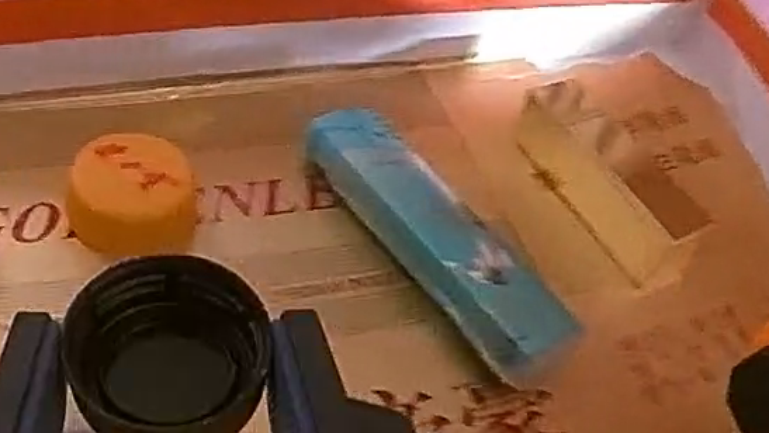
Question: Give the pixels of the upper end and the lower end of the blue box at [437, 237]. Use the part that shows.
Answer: [324, 110] and [548, 366]

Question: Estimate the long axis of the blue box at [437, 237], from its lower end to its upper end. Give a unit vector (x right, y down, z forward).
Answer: (-0.58, -0.67, 0.45)

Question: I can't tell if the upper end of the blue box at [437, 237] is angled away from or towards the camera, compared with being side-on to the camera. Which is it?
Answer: away

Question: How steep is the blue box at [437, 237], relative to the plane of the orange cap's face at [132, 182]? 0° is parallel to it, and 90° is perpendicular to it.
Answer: 4 deg

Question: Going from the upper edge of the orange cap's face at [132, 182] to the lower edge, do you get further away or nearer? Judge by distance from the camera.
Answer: nearer

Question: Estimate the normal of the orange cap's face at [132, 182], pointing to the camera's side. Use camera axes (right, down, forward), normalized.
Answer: (0.23, -0.61, -0.76)

